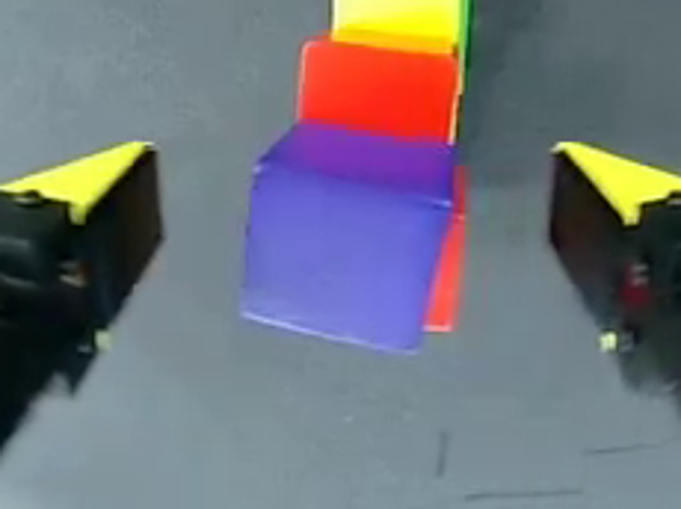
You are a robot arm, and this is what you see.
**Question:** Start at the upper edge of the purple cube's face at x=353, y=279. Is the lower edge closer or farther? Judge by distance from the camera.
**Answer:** Farther

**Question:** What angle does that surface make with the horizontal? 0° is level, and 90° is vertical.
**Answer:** 16 deg

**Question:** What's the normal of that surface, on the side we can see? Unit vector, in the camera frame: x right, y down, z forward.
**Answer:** (-0.06, 0.66, -0.75)

